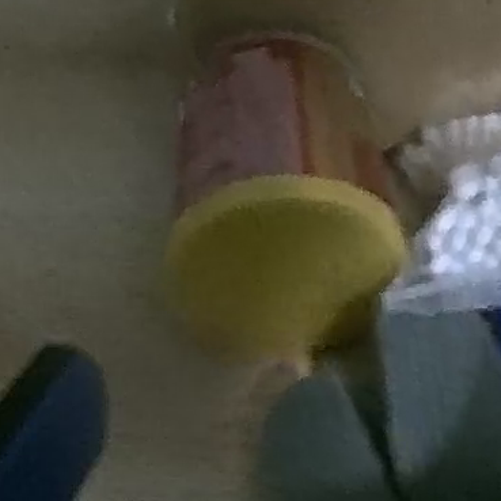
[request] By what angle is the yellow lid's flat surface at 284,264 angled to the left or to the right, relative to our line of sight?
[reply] Right by 3°
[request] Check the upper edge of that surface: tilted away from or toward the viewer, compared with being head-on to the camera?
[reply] Toward
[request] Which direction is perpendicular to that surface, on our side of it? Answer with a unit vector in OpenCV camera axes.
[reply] x=0.00, y=0.70, z=-0.71
